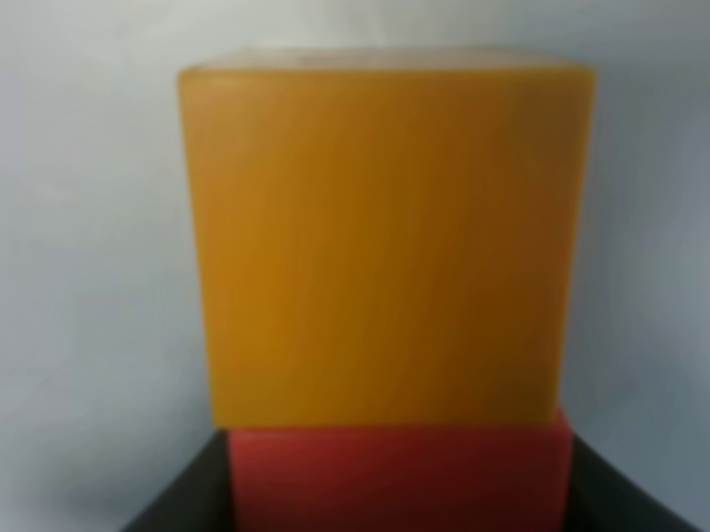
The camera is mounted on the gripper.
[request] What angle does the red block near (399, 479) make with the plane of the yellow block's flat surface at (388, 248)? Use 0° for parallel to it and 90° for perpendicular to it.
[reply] 0 deg
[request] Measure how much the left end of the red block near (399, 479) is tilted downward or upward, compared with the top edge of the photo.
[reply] 0 deg
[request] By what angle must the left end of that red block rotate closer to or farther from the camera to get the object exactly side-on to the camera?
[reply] turn it 3 deg farther from the camera
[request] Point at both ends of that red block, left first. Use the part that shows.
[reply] (227, 478) and (576, 481)
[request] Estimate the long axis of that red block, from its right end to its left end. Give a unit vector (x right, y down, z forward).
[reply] [-1.00, 0.00, 0.01]
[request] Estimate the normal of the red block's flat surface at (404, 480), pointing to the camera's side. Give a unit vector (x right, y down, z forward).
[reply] [-0.01, 0.43, -0.90]
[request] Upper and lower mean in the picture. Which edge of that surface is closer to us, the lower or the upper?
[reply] the upper edge
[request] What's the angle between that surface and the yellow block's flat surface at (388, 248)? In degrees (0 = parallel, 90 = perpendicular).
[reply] 2 deg
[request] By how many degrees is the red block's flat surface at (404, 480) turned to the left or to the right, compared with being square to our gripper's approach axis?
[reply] 2 deg to the left
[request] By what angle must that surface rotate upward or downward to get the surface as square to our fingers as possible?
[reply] turn it 3 deg upward
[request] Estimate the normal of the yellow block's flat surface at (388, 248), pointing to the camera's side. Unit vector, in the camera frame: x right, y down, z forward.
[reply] [-0.01, 0.39, -0.92]
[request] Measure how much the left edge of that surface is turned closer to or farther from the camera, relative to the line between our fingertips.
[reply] 2 deg farther from the camera
